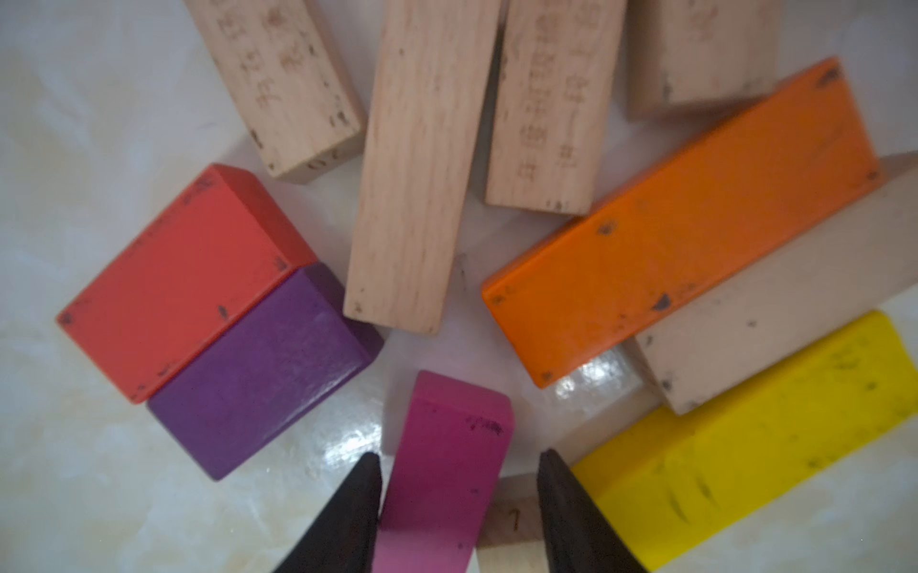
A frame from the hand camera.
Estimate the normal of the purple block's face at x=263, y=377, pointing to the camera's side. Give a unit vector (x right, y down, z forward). x=-0.04, y=0.17, z=-0.98
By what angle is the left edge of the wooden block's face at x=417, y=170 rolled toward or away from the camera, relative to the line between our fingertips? 3° away
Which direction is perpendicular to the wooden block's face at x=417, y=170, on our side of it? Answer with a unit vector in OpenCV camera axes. x=-0.04, y=0.19, z=-0.98
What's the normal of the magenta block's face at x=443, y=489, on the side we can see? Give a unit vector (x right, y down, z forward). x=0.01, y=0.15, z=-0.99
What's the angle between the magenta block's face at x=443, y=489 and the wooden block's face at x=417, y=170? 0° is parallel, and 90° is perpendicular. 3°
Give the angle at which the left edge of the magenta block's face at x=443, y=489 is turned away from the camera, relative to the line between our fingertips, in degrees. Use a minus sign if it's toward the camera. 0
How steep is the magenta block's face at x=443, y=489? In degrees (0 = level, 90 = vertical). 3°
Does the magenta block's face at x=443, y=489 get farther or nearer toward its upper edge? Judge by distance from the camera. Nearer
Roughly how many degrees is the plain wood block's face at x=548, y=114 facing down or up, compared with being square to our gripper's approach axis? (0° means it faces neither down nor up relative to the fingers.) 15° up
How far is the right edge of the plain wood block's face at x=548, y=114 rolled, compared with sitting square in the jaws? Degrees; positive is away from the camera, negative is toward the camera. -3
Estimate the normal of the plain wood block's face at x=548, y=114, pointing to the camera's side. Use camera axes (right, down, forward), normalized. x=-0.04, y=0.19, z=-0.98
